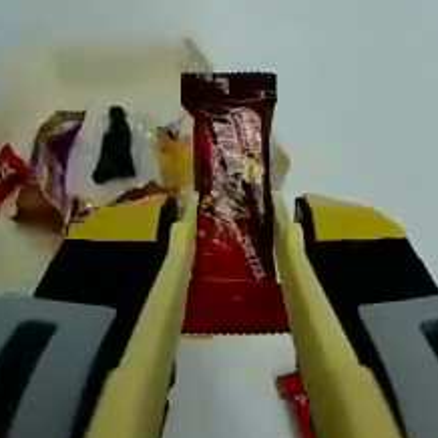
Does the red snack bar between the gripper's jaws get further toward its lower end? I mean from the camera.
no
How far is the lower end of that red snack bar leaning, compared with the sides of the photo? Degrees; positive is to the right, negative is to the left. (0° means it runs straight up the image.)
2
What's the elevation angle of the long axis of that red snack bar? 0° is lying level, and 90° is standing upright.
6 deg
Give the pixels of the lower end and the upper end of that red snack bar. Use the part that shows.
(238, 334) and (228, 73)
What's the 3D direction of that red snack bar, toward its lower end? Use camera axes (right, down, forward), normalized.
x=0.01, y=0.93, z=-0.37
